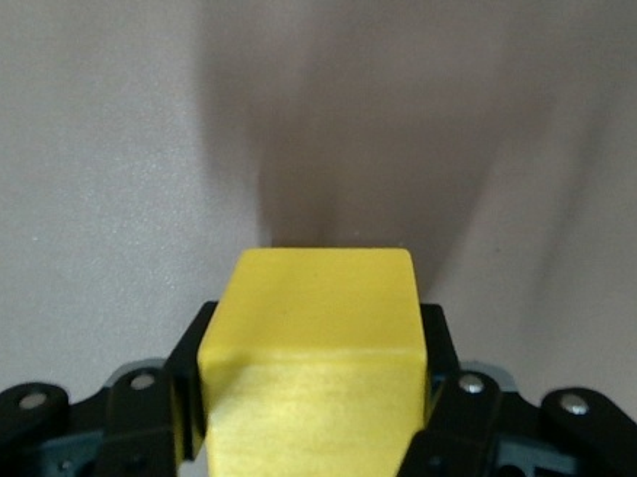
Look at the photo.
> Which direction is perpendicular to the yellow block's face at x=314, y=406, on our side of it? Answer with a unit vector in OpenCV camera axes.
x=-0.05, y=0.44, z=-0.89
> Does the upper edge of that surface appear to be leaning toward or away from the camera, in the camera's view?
toward the camera
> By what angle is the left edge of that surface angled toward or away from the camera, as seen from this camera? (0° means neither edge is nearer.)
away from the camera by 3°
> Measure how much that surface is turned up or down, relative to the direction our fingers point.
down by 9°
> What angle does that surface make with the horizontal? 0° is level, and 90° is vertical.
4°
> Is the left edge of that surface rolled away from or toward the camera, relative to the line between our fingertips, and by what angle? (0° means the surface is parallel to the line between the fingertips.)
toward the camera by 1°
